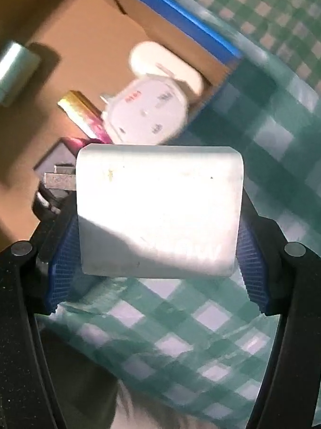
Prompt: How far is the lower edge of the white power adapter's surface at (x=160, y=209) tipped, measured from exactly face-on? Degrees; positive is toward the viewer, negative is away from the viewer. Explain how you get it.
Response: Normal (right, down, forward): (0.03, 0.31, -0.95)
Result: -17

